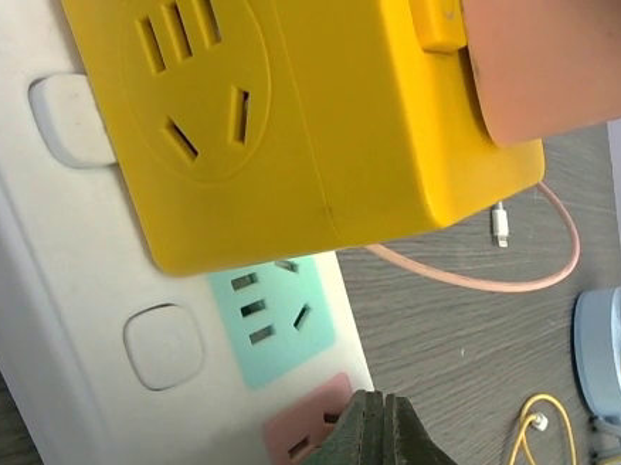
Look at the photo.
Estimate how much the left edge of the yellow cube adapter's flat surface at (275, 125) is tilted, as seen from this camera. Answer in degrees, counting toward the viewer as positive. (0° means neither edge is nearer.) -37
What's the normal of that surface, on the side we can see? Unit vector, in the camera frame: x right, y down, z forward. x=-0.56, y=0.23, z=-0.80
